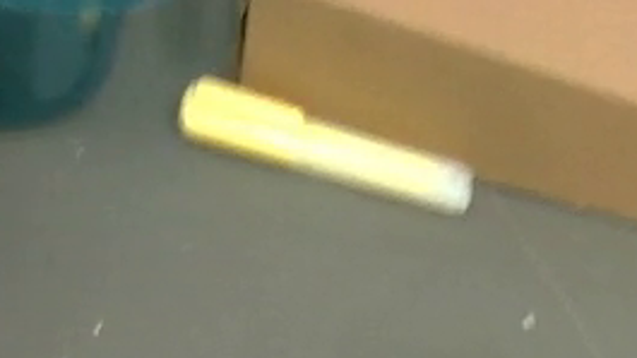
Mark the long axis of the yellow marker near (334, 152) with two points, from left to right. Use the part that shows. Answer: (181, 102) and (470, 196)
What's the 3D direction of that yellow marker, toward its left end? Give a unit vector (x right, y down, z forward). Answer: [-0.97, -0.24, -0.11]
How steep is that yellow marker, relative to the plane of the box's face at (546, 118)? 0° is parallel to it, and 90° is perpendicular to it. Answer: 1°
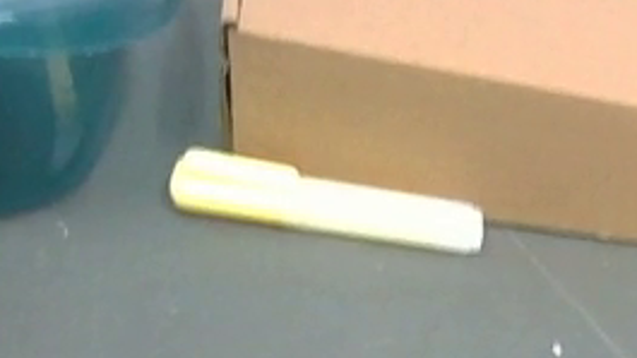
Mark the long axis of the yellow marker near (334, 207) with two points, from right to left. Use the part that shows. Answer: (483, 234) and (169, 176)
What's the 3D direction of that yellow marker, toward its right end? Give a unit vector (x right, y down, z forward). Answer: [0.99, 0.13, 0.01]
